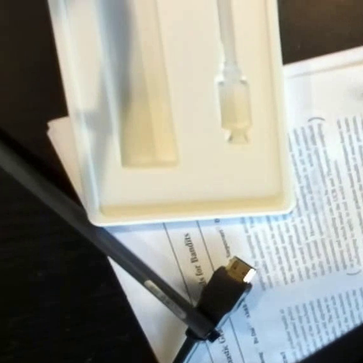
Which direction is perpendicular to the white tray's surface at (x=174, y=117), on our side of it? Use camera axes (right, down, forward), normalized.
(-0.21, 0.12, -0.97)
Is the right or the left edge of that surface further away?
Left.
